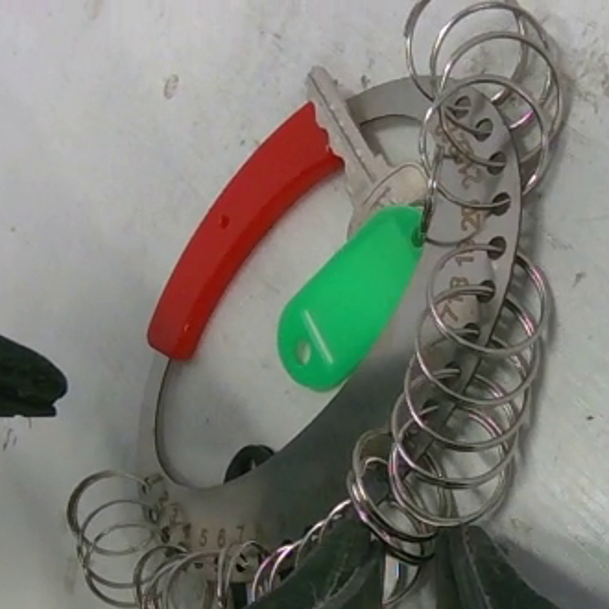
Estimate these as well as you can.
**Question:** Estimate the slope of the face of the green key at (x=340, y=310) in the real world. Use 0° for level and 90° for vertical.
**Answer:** 8°.

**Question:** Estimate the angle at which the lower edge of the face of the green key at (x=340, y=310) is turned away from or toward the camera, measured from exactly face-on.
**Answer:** Toward by 5°.

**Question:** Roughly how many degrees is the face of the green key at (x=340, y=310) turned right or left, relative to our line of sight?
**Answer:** Left by 42°.

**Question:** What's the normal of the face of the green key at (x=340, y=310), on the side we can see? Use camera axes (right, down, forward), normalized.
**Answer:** (-0.70, -0.07, -0.72)

